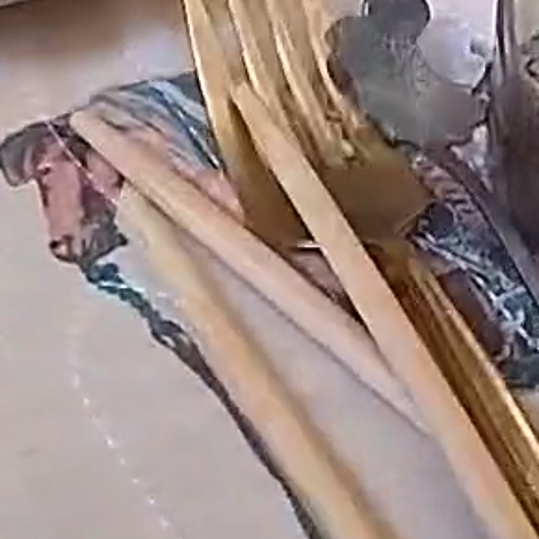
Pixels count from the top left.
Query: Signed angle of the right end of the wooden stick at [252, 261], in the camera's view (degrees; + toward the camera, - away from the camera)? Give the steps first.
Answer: Ends: right [423, 415]; left [77, 110]
Axis, left to right (right, down, forward): x=0.69, y=0.60, z=-0.41
Result: 26
